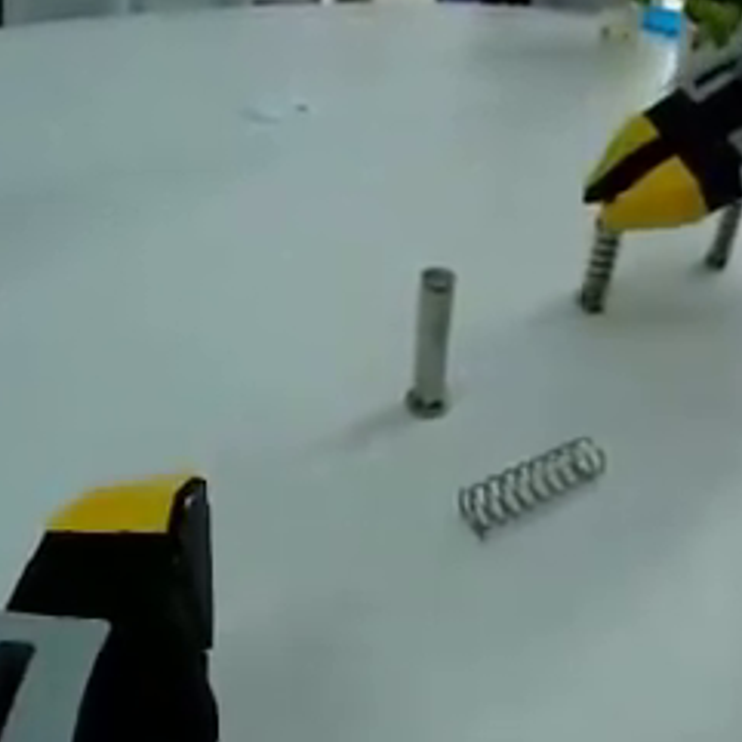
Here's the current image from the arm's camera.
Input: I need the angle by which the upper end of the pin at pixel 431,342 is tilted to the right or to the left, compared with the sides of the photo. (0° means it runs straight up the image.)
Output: right by 5 deg
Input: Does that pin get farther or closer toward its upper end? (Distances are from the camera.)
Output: closer
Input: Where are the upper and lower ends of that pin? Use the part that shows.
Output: 438,266 and 425,417
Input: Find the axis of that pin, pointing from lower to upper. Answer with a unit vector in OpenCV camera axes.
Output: [0.02, -0.77, -0.64]
